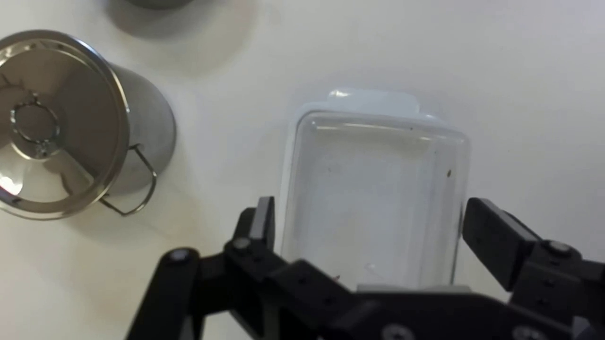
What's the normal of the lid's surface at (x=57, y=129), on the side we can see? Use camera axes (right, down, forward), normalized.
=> (-0.05, 0.04, -1.00)
